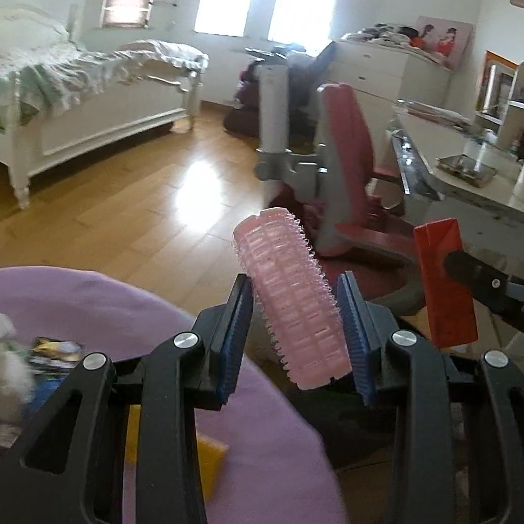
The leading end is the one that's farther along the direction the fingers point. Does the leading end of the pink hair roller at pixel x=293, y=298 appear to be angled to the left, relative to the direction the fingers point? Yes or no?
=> Yes.
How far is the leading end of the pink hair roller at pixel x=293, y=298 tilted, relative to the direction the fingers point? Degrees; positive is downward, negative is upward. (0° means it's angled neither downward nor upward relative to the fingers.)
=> -38
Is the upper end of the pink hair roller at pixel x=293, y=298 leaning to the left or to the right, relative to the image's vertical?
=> To the left.
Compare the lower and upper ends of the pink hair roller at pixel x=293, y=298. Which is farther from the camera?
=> The upper end.
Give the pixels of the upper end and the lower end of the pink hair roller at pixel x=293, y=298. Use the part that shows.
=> x=257, y=212 and x=331, y=382
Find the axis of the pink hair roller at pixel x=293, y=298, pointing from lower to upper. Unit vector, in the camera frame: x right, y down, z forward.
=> [-0.33, -0.83, 0.44]
